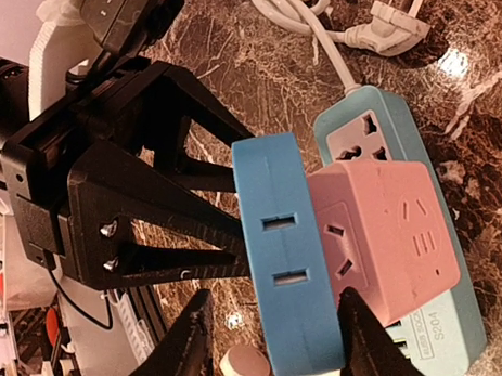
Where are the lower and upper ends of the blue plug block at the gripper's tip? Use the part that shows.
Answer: column 314, row 375 and column 260, row 136
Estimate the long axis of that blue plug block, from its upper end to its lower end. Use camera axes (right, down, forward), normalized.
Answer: (0.18, 0.93, -0.31)
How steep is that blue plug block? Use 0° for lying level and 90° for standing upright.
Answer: 3 deg.
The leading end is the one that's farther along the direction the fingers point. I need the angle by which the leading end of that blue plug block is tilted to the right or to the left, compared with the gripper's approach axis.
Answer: Left by 14 deg.
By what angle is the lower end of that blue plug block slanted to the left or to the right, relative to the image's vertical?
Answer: Right by 13 deg.
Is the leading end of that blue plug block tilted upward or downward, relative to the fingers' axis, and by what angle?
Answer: Up by 36 deg.
